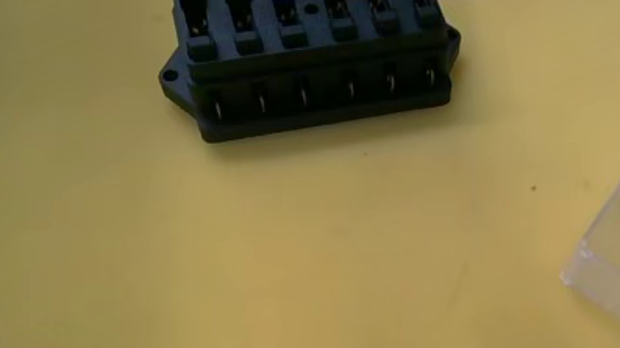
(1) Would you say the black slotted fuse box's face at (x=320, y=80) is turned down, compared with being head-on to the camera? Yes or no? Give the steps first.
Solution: Normal (right, down, forward): x=0.15, y=0.50, z=-0.85
Result: Yes.
